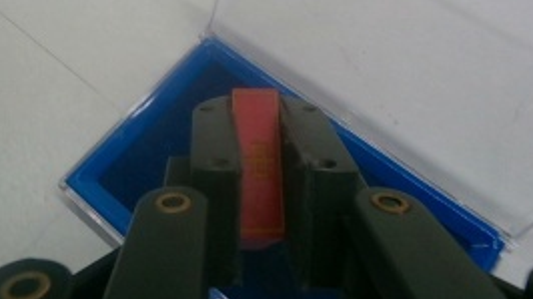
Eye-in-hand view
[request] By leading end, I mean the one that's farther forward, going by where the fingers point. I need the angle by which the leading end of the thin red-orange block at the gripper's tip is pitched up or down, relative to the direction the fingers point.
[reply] up by 44°
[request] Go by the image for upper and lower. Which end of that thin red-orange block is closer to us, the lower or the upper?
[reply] lower
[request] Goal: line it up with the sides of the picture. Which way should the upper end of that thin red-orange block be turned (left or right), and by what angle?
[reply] turn it right by 4°
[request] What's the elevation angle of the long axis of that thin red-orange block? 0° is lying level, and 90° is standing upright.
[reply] 3°
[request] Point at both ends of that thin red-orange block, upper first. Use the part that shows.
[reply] [255, 88] and [268, 247]
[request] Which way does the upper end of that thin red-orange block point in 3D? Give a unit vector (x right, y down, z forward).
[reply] (-0.07, -0.92, 0.39)
